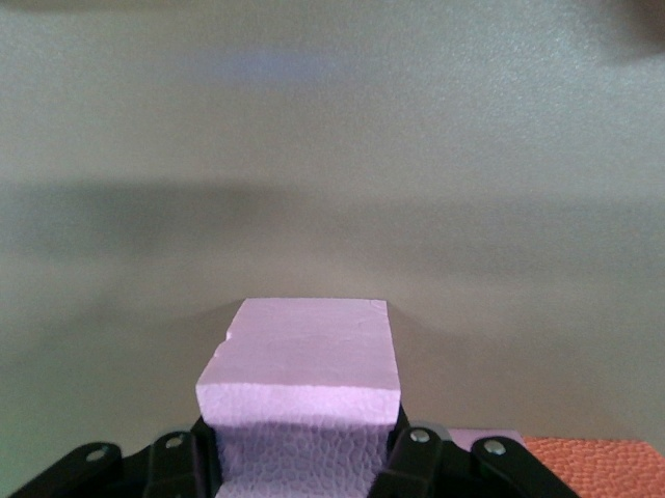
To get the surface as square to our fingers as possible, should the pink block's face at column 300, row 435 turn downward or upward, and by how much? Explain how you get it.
Normal (right, down, forward): x=-0.02, y=0.24, z=-0.97
Fingers: x=0.00, y=-0.11, z=0.99
Result: turn it 8° upward

